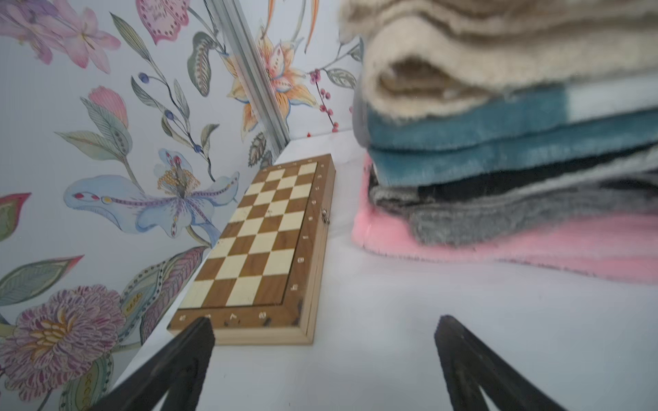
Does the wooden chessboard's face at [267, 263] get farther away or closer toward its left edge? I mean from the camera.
farther away

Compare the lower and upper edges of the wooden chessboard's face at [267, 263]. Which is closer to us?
the lower edge

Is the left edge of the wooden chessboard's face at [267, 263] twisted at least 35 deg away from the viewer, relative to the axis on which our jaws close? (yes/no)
no

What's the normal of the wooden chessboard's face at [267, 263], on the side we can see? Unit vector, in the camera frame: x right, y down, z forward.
x=-0.27, y=-0.76, z=-0.59

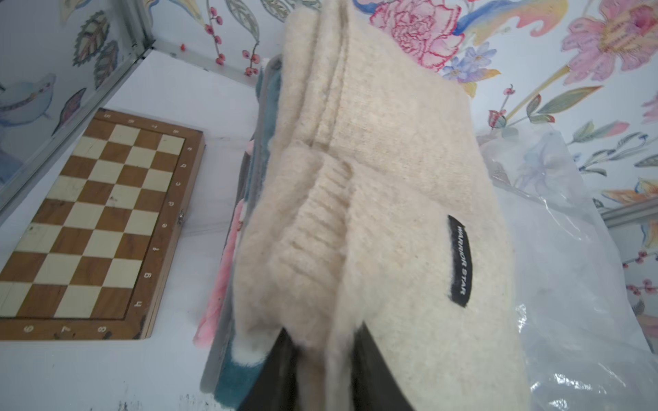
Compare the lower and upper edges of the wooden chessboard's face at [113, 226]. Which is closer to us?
the lower edge

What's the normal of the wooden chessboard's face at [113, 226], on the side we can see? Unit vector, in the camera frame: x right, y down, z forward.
x=0.33, y=-0.41, z=-0.85

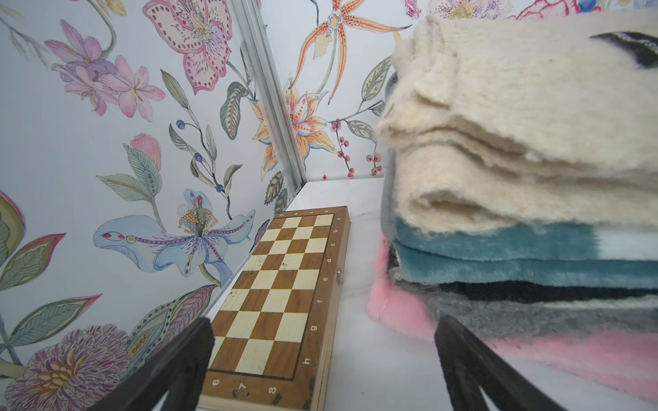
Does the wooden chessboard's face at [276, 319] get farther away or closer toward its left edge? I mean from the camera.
farther away

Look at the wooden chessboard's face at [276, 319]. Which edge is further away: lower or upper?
the upper edge

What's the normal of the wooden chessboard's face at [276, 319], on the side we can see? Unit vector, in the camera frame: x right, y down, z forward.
x=-0.23, y=-0.83, z=-0.51

